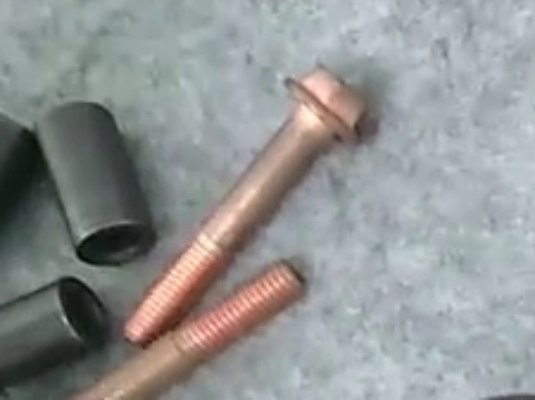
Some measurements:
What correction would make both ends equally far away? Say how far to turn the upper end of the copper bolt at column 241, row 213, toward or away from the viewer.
turn it 7 degrees away from the viewer
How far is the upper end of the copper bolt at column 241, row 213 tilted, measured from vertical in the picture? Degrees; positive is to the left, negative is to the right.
-40
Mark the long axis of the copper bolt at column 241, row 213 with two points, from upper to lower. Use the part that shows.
column 348, row 84 and column 132, row 343
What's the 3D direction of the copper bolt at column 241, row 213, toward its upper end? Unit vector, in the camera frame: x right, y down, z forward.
(0.63, -0.77, -0.10)
